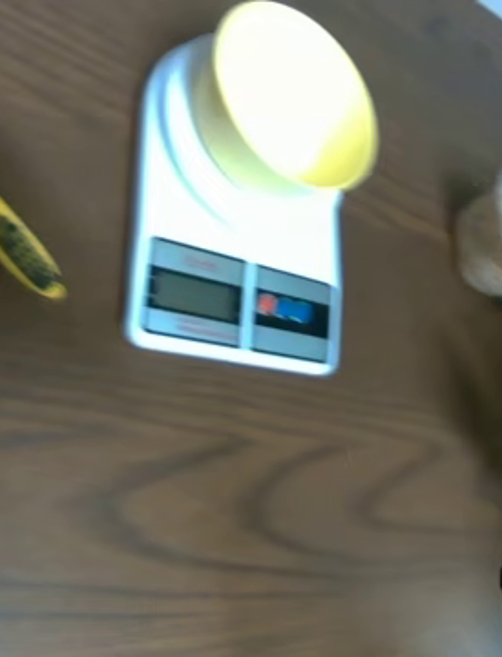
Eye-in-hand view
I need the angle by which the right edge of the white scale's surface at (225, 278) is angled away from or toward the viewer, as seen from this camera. away by 34 degrees
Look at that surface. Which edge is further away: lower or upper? upper
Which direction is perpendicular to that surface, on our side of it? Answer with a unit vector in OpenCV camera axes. (0.59, -0.11, -0.80)
